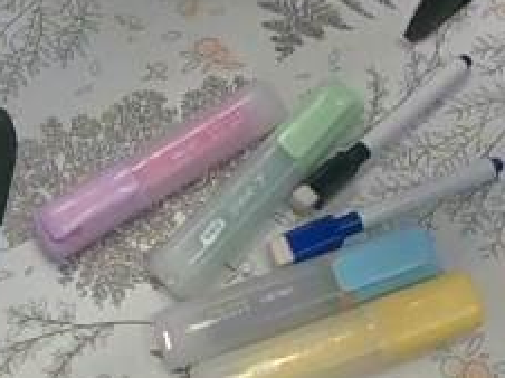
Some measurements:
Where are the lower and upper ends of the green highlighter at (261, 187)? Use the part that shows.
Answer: (166, 289) and (352, 89)
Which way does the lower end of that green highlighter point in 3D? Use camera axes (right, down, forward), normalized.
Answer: [-0.67, 0.71, -0.22]
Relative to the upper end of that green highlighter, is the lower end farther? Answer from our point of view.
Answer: no
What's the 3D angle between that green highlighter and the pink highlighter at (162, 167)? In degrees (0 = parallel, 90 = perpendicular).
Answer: 14 deg
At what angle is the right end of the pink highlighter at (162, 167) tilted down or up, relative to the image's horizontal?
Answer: 31 deg up
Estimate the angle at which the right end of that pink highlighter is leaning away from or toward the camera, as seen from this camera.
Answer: 12 deg away
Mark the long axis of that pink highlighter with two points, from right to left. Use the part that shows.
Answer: (279, 97) and (38, 241)
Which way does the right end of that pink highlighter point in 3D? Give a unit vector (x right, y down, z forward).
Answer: [0.81, -0.51, 0.28]
